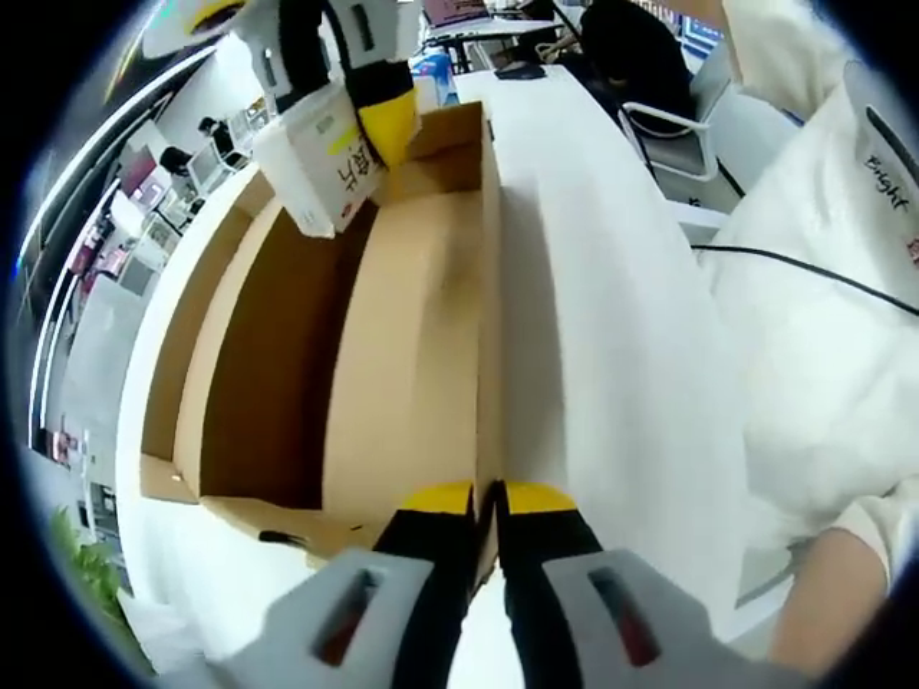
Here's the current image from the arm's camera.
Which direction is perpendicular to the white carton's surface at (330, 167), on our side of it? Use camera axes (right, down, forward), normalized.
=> x=0.92, y=0.17, z=-0.34
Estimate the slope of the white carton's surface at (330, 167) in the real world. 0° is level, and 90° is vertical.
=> 90°
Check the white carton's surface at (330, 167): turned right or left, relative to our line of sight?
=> Right
